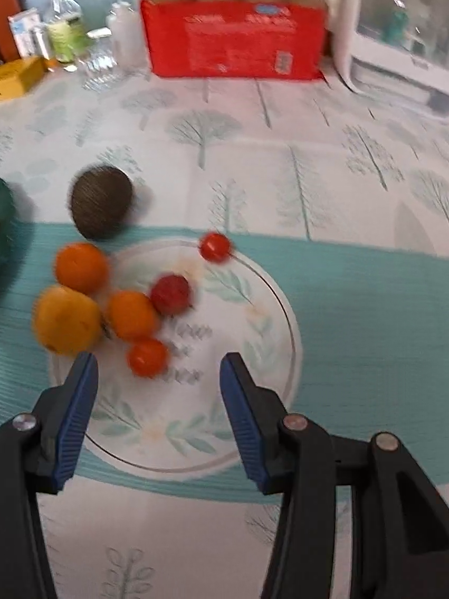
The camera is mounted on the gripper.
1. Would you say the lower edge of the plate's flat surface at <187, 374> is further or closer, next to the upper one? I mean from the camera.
closer
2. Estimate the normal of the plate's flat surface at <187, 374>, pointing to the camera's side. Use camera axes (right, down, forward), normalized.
[0.06, -0.43, -0.90]
